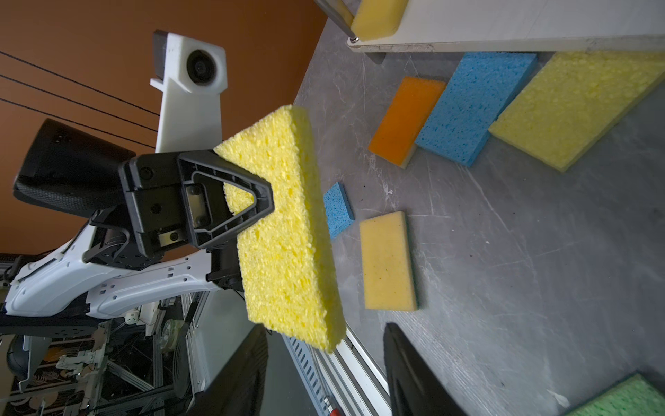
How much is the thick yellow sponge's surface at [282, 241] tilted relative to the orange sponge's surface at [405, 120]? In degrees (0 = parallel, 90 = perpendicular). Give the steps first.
Normal (right, down, forward): [-0.59, 0.21, -0.78]
Other normal: [-0.69, -0.18, -0.70]
Result: 24 degrees
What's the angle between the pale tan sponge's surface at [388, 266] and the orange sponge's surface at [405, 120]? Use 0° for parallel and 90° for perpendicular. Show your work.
Normal (right, down, forward): [-0.68, -0.21, -0.70]
Other normal: [-0.69, -0.18, -0.70]
Result: 2 degrees
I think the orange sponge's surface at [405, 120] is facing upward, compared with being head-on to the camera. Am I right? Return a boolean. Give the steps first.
Normal (right, down, forward): [-0.69, -0.18, -0.70]
Result: true
